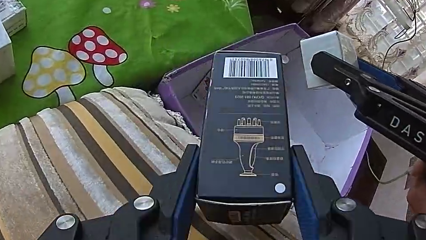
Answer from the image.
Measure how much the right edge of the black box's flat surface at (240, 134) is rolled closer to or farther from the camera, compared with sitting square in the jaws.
0 degrees
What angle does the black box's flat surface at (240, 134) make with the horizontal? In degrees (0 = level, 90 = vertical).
31 degrees
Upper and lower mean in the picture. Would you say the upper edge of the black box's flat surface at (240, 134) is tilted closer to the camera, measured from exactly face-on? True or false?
False
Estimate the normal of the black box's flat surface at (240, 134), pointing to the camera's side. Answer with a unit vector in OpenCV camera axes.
[-0.09, -0.47, -0.88]
